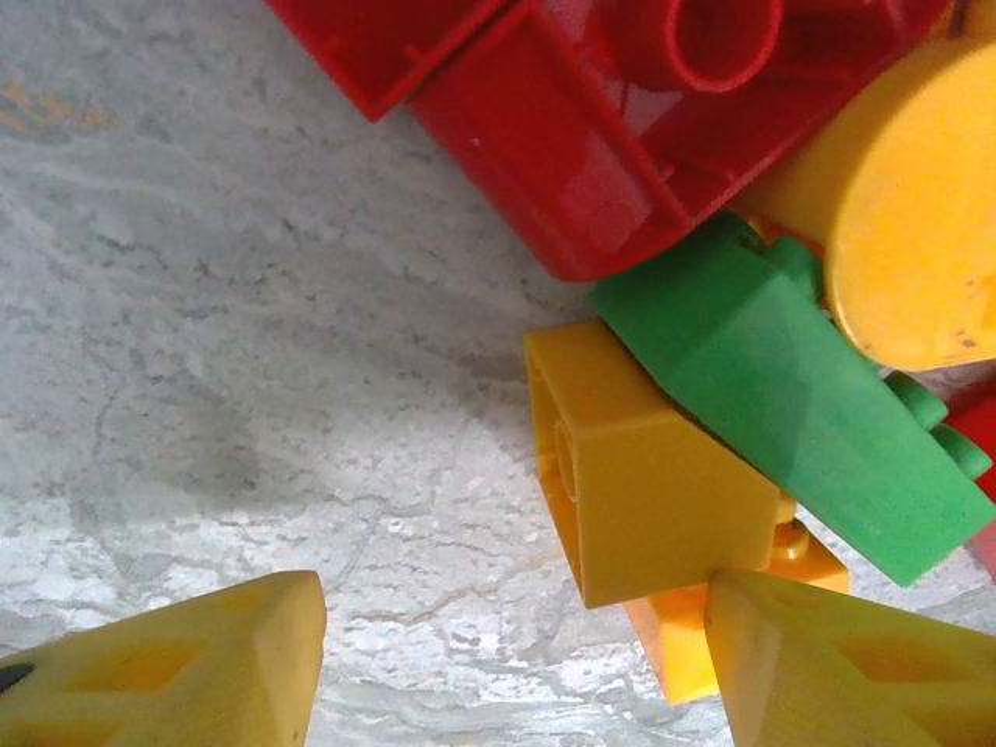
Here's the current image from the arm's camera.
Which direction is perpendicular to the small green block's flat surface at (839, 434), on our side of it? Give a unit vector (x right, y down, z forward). (0.14, 0.42, -0.89)
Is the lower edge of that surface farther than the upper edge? yes
